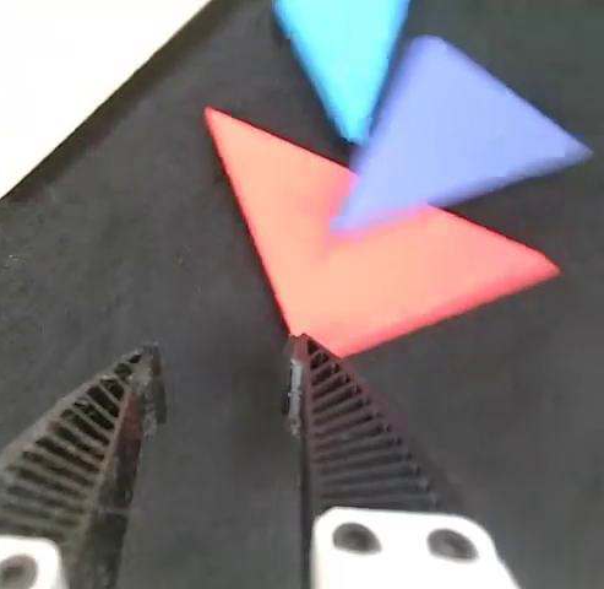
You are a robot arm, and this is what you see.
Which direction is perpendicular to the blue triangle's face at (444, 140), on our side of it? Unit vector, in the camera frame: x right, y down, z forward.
(0.24, 0.32, -0.92)
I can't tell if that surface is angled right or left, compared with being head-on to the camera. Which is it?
Right.
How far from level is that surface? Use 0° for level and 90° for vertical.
0 deg.
